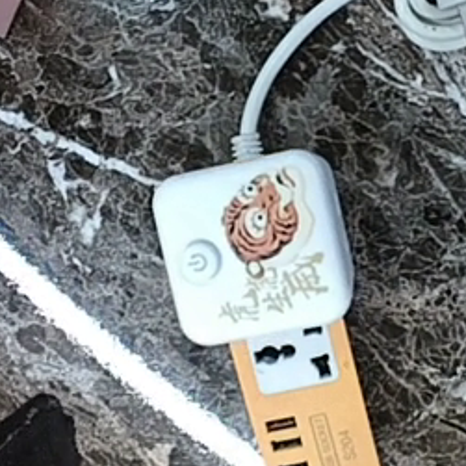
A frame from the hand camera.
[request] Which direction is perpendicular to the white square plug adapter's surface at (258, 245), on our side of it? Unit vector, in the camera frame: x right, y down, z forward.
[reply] (-0.20, 0.09, -0.98)
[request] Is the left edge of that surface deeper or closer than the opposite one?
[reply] Deeper.
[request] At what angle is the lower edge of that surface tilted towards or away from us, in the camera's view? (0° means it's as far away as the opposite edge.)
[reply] 7° away.
